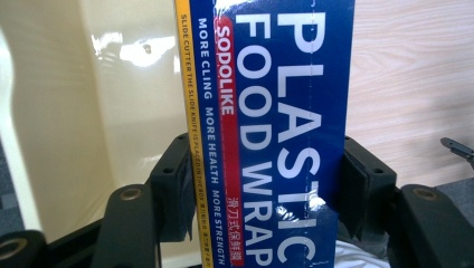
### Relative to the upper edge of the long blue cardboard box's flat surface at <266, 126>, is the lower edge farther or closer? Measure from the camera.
farther

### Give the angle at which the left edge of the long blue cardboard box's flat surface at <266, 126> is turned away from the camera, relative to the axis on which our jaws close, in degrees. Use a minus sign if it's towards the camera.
-2

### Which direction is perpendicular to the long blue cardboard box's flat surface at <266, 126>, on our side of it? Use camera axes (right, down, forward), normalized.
[0.03, 0.25, -0.97]

